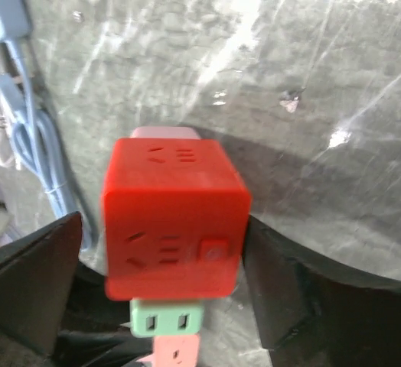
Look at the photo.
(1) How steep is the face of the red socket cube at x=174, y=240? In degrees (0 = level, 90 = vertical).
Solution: 47°
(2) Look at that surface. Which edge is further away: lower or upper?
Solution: Lower
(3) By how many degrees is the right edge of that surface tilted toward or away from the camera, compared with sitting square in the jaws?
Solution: 5° away
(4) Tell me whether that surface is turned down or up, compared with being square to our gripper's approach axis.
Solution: Up
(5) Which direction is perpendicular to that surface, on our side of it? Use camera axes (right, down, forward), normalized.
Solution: [0.17, 0.41, -0.90]
